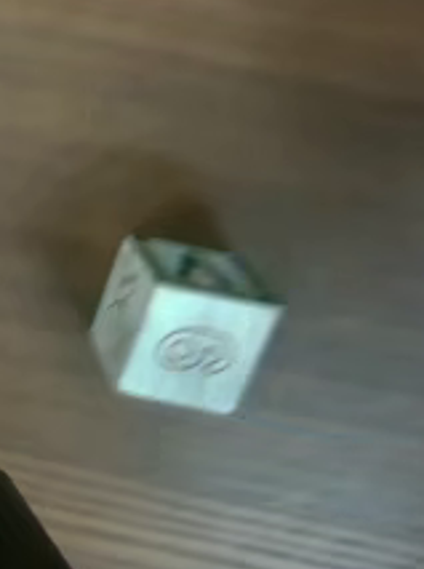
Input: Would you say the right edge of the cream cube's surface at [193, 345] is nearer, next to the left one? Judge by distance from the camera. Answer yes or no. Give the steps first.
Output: Normal (right, down, forward): (0.27, 0.45, -0.85)
Result: No.
